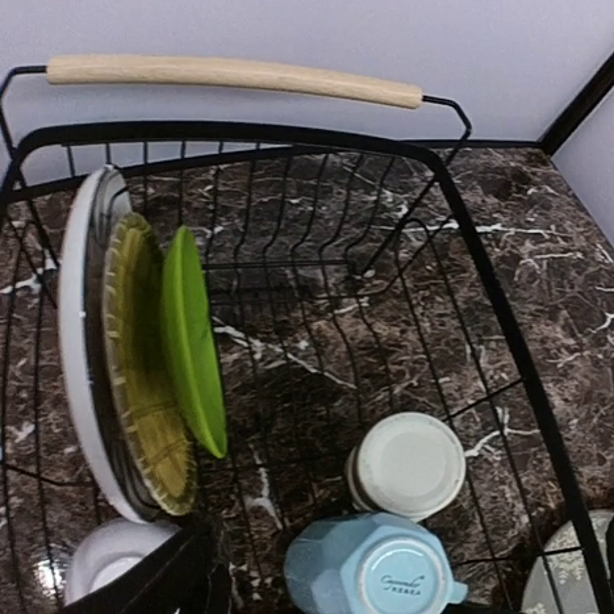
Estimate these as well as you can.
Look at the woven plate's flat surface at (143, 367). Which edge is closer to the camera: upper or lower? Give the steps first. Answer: Normal (right, down, forward): [0.99, -0.14, 0.10]
Result: lower
